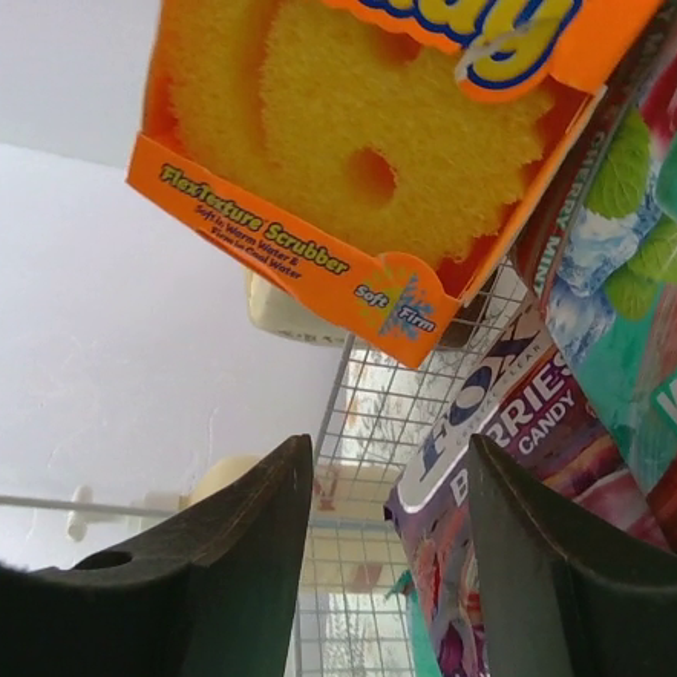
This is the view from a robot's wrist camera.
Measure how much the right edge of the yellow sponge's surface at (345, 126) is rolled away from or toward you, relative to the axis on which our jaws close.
toward by 14°
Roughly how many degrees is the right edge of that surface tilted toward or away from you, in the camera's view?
toward by 19°
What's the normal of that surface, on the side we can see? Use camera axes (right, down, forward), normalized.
[-0.33, 0.38, -0.86]
